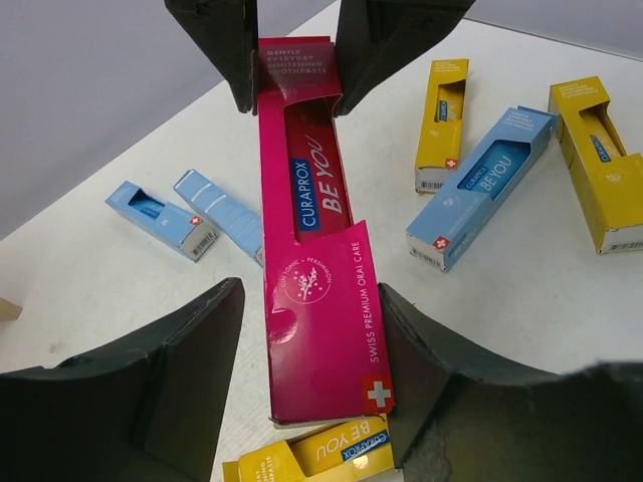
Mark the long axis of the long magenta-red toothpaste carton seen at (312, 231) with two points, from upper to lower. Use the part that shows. (285, 37) and (339, 420)
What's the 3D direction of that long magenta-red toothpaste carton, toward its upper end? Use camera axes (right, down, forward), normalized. [-0.13, -0.86, 0.50]
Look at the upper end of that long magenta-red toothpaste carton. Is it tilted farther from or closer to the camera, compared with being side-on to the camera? Farther from the camera
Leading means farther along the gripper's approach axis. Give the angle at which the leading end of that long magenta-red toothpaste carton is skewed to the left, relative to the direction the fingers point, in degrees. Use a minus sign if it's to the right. 8
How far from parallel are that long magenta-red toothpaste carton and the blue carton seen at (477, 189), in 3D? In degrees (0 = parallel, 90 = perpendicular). 48°
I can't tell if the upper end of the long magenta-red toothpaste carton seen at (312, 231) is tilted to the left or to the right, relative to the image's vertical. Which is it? To the left
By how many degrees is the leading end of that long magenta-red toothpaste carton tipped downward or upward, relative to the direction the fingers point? 10° upward
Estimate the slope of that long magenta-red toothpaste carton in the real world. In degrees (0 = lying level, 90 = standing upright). 8°
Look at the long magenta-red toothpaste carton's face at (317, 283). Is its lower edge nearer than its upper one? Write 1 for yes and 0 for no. 1
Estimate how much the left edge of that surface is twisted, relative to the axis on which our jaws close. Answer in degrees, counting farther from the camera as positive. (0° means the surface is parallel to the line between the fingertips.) 1
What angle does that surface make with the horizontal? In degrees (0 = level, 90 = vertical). 18°
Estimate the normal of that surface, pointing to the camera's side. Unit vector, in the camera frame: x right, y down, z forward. [-0.02, -0.47, -0.88]
